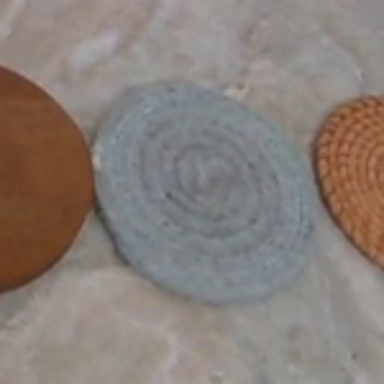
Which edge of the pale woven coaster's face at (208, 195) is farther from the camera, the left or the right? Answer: the right edge
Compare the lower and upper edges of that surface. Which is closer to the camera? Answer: the lower edge
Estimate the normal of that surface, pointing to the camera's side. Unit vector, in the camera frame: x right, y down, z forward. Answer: (0.36, -0.53, -0.77)
